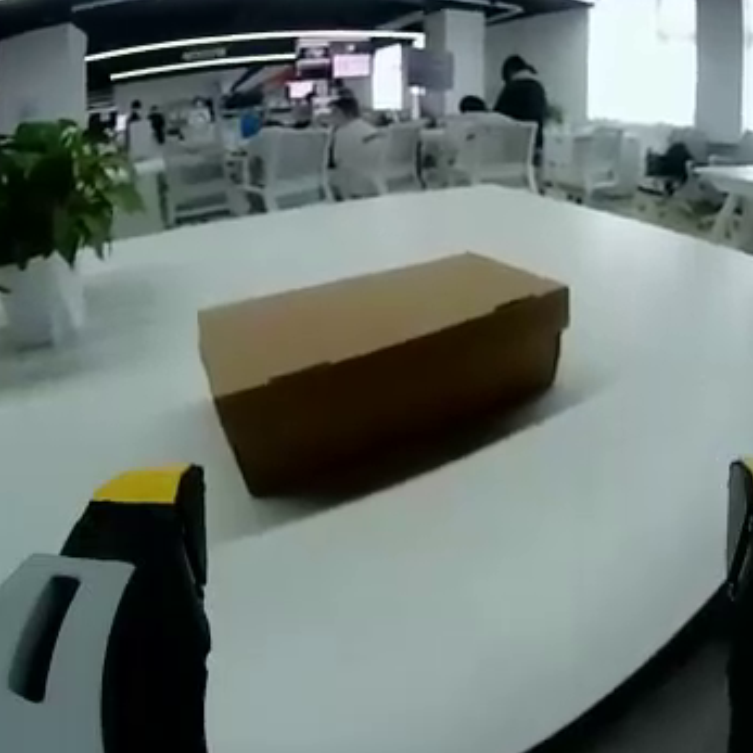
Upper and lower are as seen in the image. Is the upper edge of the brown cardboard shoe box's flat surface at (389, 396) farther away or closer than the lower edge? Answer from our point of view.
Closer
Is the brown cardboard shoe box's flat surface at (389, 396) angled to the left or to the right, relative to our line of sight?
Right
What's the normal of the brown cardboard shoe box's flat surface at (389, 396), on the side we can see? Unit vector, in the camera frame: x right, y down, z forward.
x=0.41, y=0.50, z=-0.76
